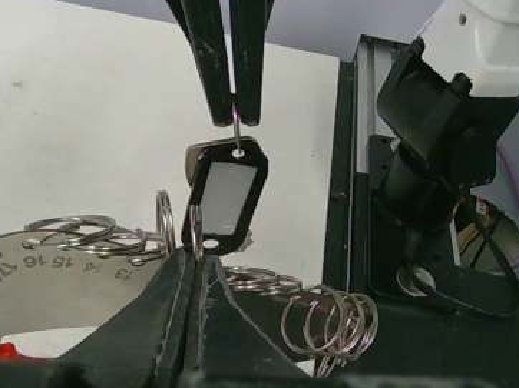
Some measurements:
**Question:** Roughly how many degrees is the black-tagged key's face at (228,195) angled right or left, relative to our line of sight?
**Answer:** right by 13°

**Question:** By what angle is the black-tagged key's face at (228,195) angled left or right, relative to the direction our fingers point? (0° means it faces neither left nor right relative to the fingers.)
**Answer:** right by 10°

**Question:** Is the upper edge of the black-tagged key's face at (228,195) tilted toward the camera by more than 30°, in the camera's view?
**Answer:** yes

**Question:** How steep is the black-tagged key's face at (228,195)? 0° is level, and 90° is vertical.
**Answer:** 87°

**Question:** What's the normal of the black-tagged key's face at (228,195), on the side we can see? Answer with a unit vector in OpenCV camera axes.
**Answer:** x=0.21, y=0.66, z=-0.72

